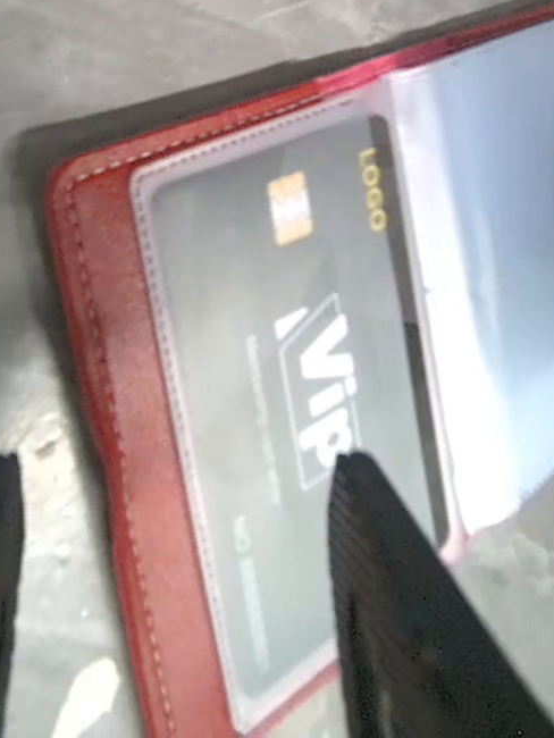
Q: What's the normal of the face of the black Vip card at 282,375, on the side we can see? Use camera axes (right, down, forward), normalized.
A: x=0.59, y=0.27, z=-0.76
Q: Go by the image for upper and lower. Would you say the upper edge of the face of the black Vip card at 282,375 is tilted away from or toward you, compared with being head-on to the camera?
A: Toward me.
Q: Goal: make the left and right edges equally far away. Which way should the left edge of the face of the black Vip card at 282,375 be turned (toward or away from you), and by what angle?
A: Turn it away from me by 38°.
